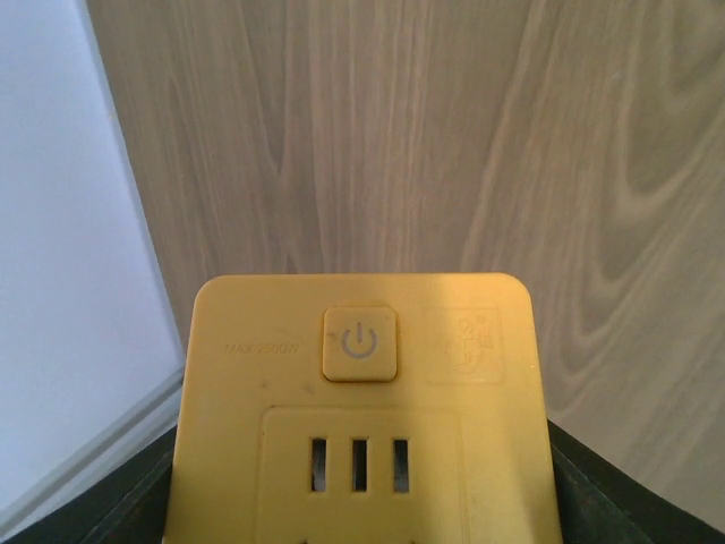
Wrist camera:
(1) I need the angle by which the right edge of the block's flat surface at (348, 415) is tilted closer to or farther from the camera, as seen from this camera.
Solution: 3 deg closer to the camera
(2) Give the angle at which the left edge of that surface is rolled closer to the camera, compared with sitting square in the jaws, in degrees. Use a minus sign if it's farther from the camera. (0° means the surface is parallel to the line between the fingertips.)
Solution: -1
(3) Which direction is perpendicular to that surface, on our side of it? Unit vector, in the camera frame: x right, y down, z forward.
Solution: [-0.02, -0.36, -0.93]
